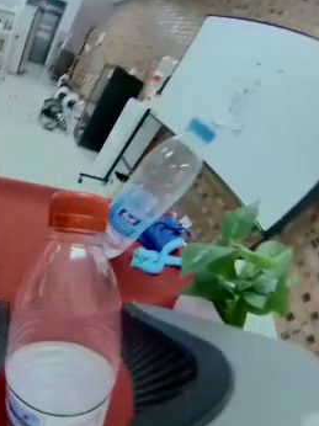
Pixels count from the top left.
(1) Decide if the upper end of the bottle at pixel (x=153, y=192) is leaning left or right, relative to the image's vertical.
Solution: Right
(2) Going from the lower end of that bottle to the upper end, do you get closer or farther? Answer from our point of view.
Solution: Closer
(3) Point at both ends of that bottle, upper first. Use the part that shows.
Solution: (x=205, y=124) and (x=101, y=251)
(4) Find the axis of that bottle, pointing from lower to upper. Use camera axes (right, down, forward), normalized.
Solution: [0.63, -0.68, -0.37]
